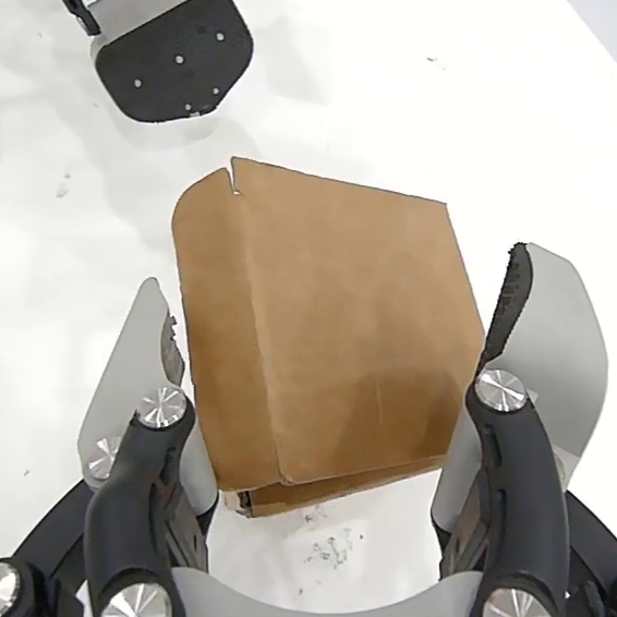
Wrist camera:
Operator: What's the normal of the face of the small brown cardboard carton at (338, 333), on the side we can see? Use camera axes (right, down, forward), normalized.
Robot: (0.49, -0.37, -0.79)
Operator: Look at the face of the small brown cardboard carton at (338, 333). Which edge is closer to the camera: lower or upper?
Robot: Lower
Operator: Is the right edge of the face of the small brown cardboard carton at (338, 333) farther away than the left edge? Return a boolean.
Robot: True
